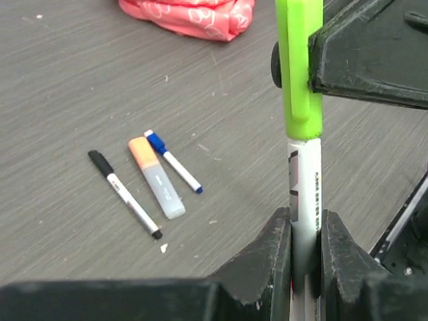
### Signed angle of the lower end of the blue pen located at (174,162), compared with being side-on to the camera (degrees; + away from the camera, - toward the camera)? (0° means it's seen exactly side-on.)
-23

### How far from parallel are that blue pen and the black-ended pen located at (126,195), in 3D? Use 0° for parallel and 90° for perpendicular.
5°

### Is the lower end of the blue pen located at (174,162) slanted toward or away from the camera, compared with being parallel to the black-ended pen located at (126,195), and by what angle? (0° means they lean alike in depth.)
away by 4°

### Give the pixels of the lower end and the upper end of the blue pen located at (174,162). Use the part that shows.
(201,192) and (145,131)

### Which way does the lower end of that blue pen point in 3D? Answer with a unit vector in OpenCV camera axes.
[0.63, 0.70, -0.34]

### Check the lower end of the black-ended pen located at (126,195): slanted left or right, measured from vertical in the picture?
right

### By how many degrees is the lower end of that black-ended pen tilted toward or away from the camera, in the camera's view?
toward by 28°

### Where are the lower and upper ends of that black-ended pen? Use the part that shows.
(159,238) and (90,150)

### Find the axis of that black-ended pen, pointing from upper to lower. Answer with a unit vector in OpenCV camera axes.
[0.60, 0.69, -0.41]

